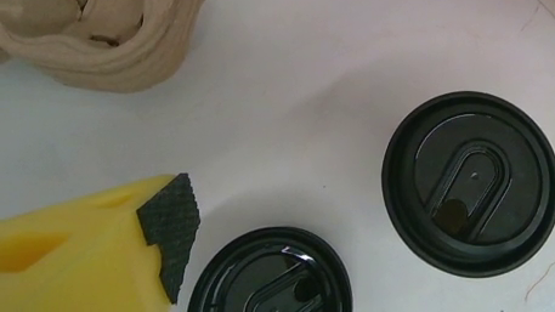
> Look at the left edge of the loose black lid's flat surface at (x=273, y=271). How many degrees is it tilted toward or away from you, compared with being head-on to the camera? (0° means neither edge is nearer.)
2 degrees away.
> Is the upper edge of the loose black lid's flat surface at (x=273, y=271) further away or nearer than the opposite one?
Nearer.
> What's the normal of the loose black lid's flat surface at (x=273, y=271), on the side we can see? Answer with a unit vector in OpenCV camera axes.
[-0.03, 0.10, -0.99]
